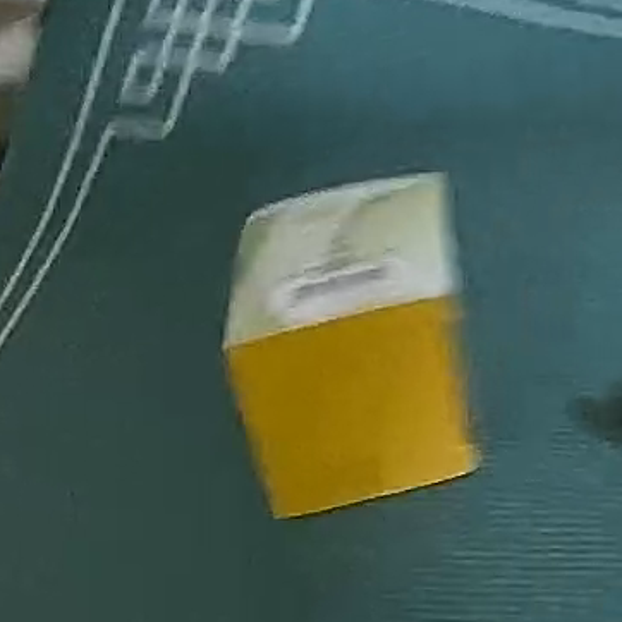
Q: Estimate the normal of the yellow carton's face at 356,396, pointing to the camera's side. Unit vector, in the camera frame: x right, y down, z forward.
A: (-0.01, 0.51, -0.86)
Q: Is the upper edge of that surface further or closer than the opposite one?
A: closer
